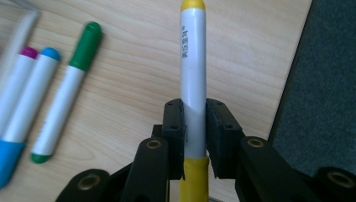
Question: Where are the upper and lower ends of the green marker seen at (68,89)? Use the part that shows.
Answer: (96,23) and (38,162)

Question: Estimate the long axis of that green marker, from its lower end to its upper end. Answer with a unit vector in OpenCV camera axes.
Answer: [0.33, -0.94, 0.11]

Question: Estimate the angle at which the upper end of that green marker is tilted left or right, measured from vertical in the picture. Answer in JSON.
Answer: {"direction": "right", "degrees": 23}

